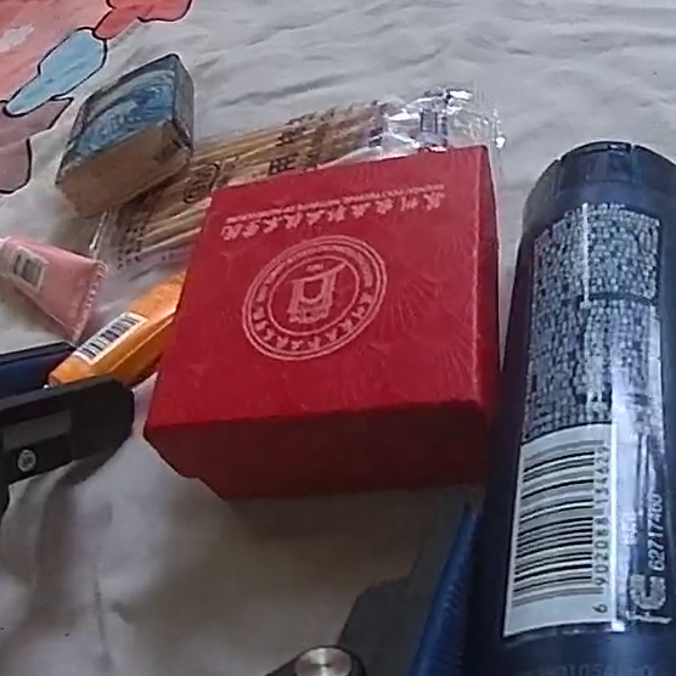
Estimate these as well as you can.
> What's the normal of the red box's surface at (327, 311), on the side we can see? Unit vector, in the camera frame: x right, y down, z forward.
[-0.35, -0.57, -0.75]
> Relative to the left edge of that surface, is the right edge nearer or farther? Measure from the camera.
Nearer
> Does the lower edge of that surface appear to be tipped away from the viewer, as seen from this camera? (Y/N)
N
